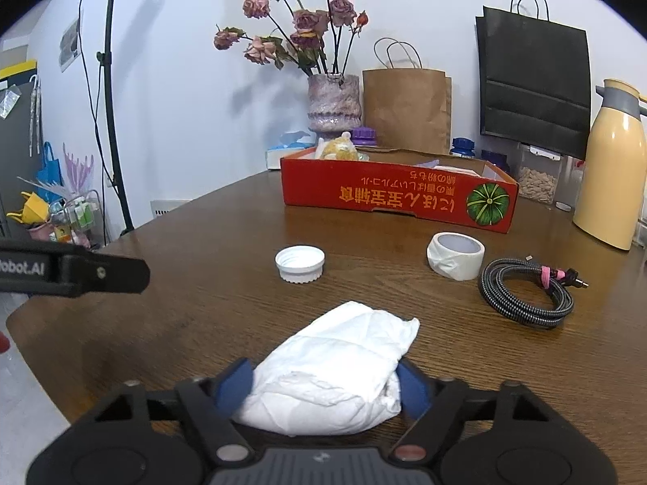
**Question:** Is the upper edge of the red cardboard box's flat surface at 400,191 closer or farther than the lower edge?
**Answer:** Closer

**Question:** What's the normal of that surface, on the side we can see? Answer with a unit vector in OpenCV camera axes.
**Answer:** [-0.31, 0.45, -0.84]

